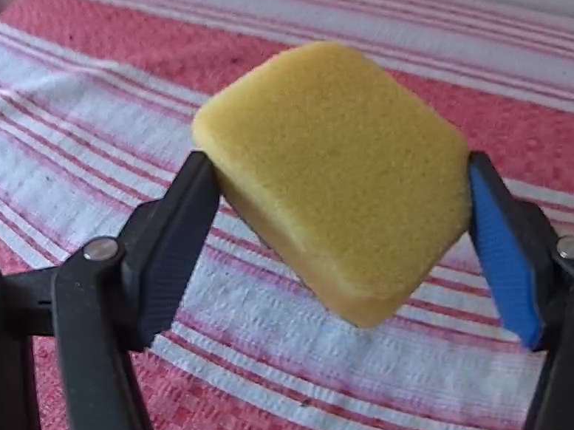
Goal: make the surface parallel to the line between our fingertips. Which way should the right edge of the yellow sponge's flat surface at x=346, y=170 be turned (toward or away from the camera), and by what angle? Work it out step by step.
Normal (right, down, forward): [0.00, -0.26, -0.97]
Line between the fingertips: [1.00, 0.02, -0.09]
Result: Turn it toward the camera by 4°.

